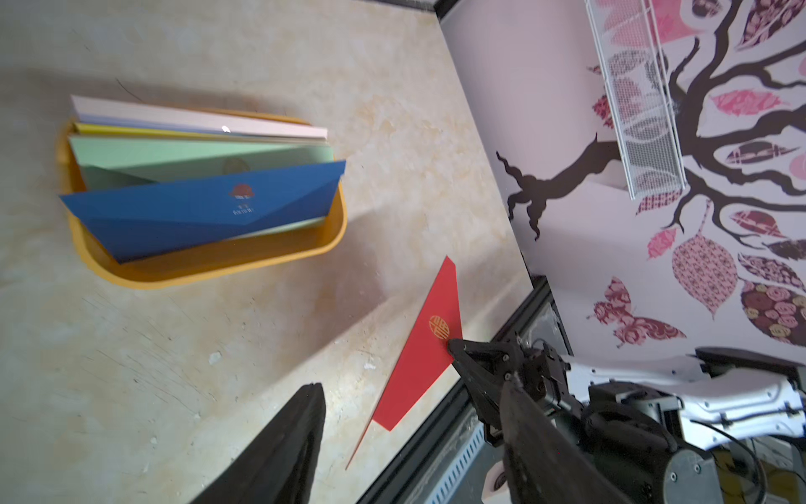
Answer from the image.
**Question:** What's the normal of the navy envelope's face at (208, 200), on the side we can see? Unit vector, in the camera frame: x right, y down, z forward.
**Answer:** [0.55, 0.73, -0.41]

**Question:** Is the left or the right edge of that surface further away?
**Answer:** The right edge

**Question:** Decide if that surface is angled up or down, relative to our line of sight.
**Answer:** Down

